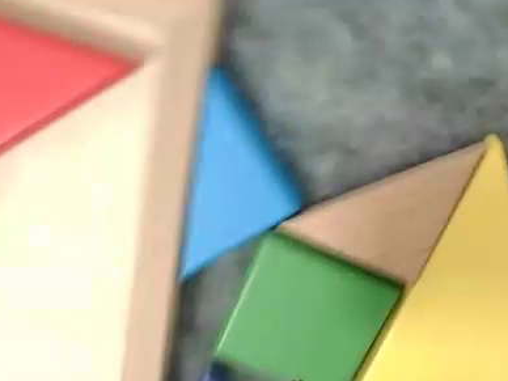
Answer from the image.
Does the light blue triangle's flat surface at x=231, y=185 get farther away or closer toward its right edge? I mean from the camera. closer
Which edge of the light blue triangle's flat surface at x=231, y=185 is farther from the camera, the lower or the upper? the lower edge
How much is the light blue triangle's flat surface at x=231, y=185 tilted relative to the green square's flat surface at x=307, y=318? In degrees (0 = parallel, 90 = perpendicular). 1 degree
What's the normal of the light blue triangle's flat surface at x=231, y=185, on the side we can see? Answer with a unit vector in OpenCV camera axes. x=-0.19, y=0.23, z=-0.95
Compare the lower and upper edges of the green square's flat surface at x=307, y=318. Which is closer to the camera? the upper edge
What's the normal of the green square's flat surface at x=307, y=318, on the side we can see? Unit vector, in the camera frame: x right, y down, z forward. x=-0.17, y=0.22, z=-0.96
